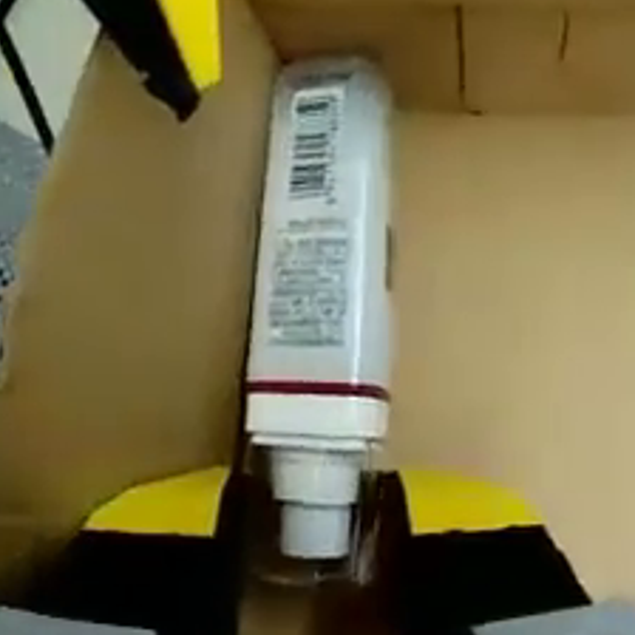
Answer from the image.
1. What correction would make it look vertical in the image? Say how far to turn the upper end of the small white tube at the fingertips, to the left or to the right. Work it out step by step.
Ends: upper <325, 60>; lower <315, 560>
Result: Turn it to the left by 1 degree
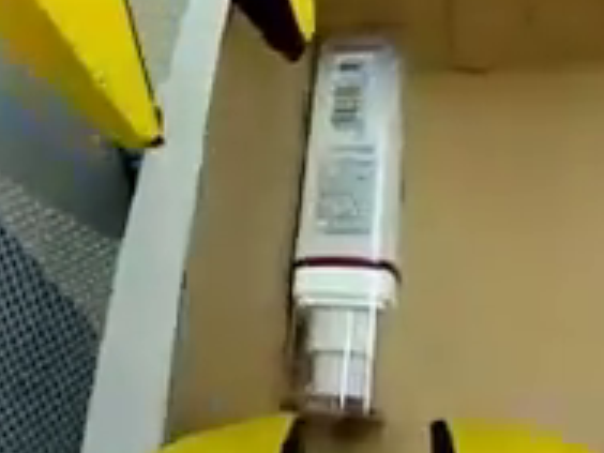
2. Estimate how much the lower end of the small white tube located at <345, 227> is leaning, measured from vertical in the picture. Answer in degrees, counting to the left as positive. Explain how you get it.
Ends: lower <336, 415>; upper <355, 38>
Result: 3
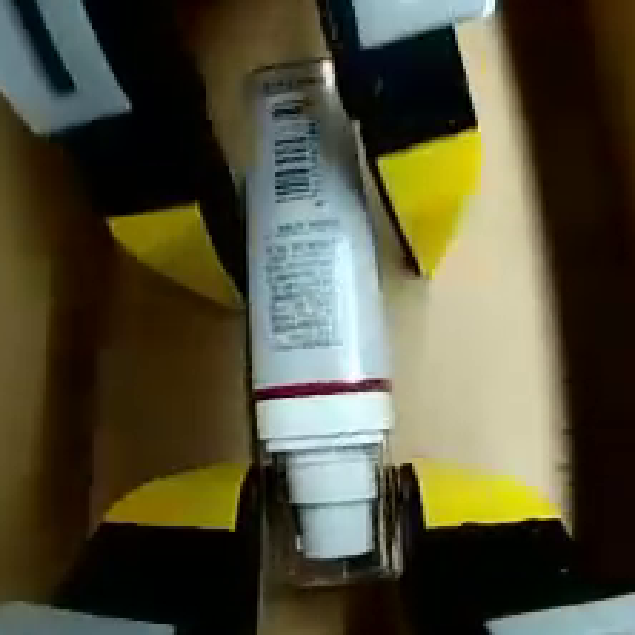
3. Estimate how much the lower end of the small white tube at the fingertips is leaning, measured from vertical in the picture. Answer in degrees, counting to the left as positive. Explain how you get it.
Ends: lower <338, 560>; upper <291, 63>
Result: -5
